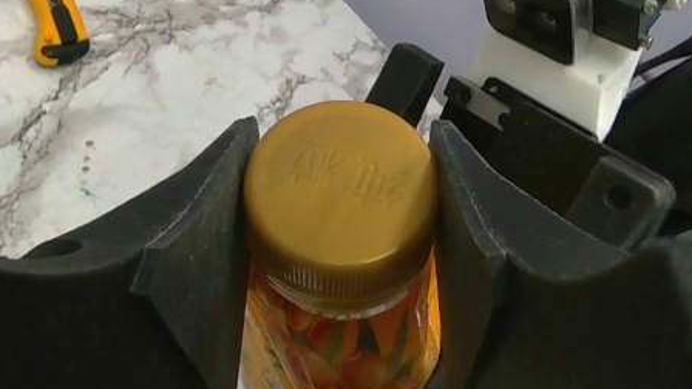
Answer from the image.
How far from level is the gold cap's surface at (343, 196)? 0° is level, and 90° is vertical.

38 deg.

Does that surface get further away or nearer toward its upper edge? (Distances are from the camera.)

Further away.

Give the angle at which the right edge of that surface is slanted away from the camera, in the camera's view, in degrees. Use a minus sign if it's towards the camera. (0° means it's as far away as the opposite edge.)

-1

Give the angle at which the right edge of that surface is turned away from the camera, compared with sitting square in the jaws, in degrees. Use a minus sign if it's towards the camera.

1

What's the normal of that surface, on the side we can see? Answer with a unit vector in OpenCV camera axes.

[-0.01, -0.51, -0.86]

